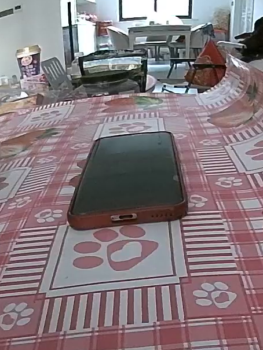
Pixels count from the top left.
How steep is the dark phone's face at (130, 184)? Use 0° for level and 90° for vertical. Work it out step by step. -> Normal (right, down, forward): (-0.10, -0.91, -0.41)
Up: (-0.10, -0.91, -0.40)
Result: 1°
